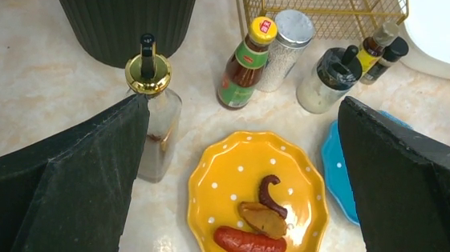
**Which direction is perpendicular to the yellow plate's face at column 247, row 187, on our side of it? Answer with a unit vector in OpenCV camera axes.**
(0.17, -0.35, -0.92)

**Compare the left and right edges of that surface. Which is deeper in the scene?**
the right edge

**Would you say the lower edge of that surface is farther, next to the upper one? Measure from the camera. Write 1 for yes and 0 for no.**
0

